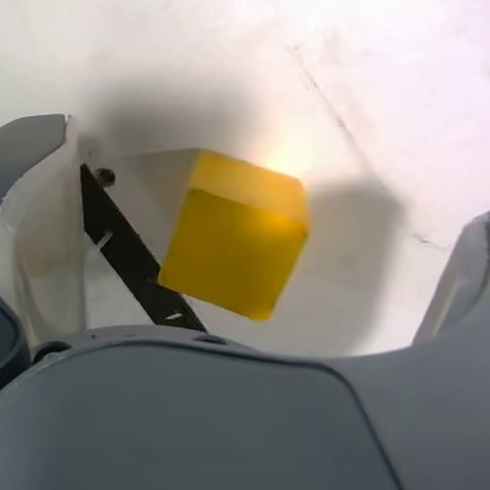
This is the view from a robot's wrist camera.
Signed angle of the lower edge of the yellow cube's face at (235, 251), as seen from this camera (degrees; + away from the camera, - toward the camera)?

28

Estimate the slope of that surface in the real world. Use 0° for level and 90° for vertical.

2 degrees

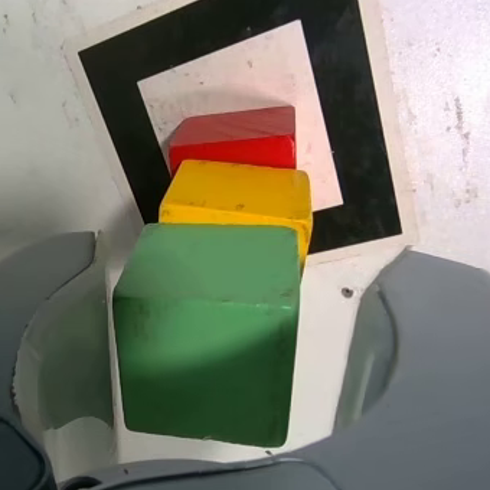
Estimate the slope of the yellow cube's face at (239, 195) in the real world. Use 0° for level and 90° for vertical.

88 degrees

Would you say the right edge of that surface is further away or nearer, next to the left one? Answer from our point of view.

Further away

